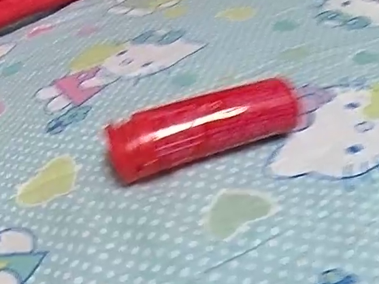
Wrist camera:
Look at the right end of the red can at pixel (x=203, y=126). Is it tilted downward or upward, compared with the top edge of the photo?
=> Up
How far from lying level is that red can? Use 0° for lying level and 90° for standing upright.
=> 0 degrees
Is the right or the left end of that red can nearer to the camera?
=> Left
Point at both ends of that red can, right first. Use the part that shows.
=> (x=298, y=99) and (x=110, y=158)
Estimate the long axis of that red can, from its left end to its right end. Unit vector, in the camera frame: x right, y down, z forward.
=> x=0.94, y=-0.28, z=0.18
